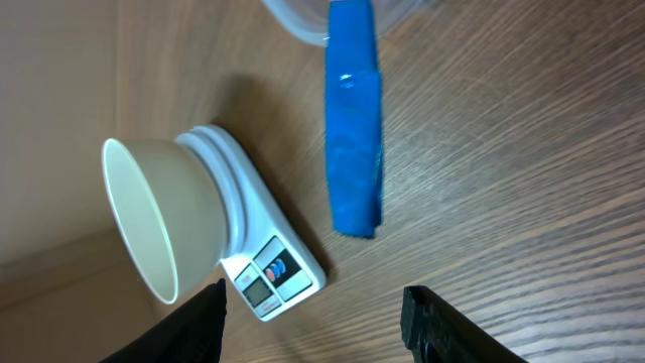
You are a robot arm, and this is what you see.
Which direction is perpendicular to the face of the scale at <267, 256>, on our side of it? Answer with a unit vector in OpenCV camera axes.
x=-0.62, y=0.37, z=-0.69
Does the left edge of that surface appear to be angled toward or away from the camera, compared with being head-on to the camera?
Away
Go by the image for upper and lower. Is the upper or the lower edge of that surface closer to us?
Upper
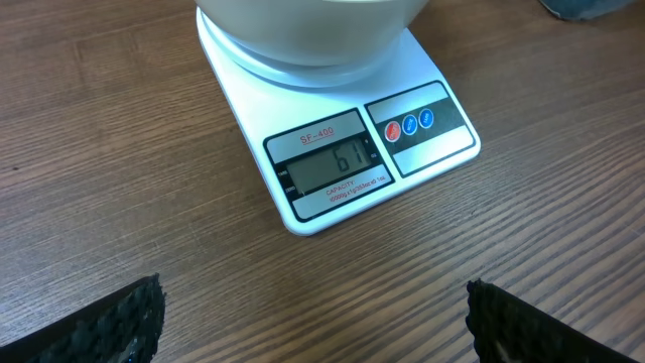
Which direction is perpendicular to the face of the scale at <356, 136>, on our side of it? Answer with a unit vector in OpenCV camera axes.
x=0.21, y=-0.29, z=-0.93
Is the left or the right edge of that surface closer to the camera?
Left
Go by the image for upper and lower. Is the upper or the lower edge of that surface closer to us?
Lower
